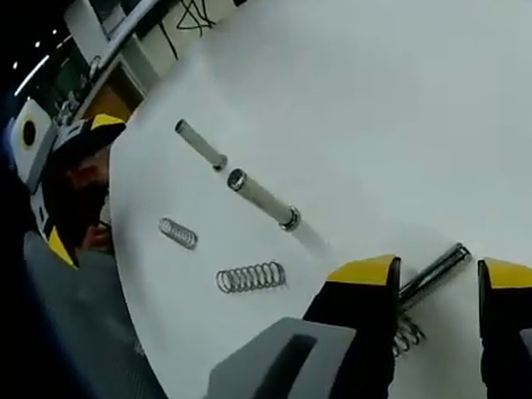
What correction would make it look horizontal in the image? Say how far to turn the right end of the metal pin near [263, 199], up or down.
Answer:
turn it up by 37°
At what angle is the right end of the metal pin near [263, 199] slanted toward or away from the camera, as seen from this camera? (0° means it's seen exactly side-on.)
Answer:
away by 48°
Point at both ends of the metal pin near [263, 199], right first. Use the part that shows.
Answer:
[298, 224] and [229, 173]
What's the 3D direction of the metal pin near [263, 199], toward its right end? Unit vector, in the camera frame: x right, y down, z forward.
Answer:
(0.56, 0.39, 0.73)
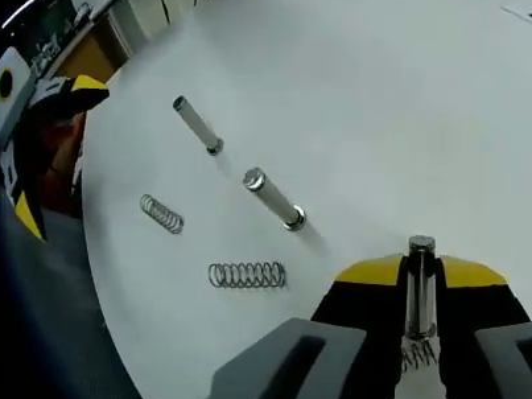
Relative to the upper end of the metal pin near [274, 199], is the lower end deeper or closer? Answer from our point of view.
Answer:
deeper
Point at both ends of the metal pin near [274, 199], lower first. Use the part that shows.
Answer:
[302, 226] and [248, 171]
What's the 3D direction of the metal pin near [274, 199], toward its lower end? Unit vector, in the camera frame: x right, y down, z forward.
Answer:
(0.42, 0.39, 0.82)
